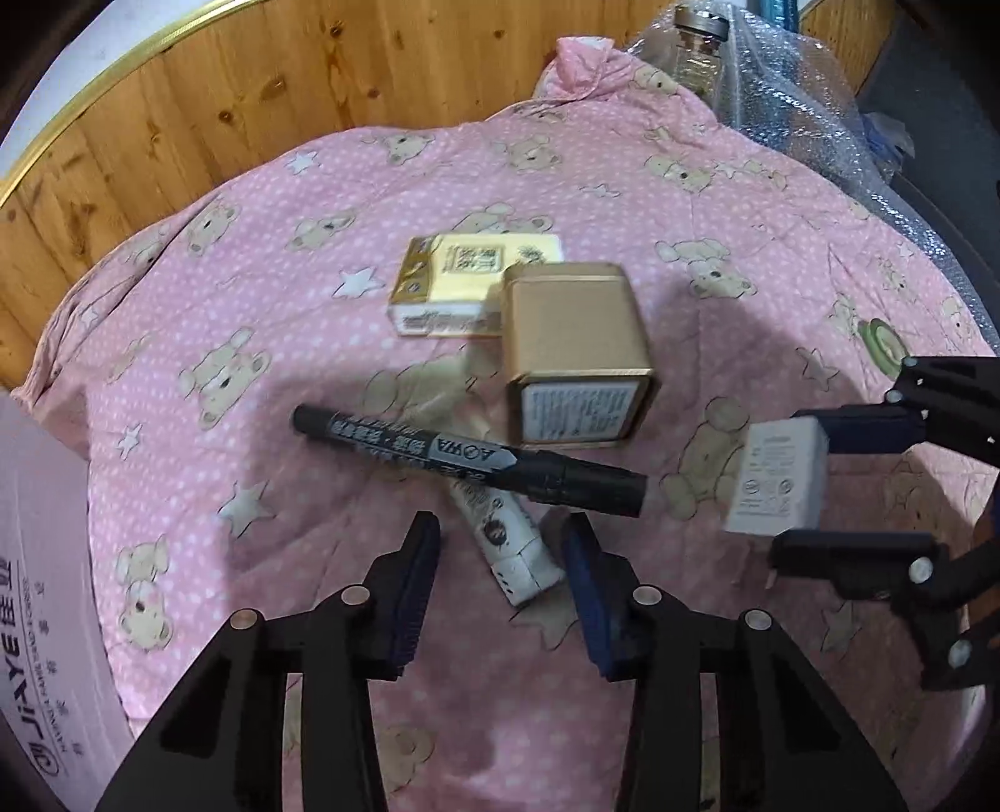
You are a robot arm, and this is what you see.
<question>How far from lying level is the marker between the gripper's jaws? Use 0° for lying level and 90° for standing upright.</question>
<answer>7°.</answer>
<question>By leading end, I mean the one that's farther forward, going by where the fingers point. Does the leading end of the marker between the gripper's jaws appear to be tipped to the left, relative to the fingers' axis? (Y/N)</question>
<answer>Y</answer>
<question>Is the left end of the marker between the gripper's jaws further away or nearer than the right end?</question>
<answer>Further away.</answer>
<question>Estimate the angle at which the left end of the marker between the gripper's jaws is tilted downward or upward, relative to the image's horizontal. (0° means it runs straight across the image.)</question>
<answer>Upward by 14°.</answer>
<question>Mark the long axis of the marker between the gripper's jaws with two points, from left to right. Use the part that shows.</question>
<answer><292, 413> and <643, 499></answer>
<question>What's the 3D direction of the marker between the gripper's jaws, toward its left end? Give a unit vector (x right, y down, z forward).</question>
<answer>x=-0.94, y=-0.18, z=0.29</answer>
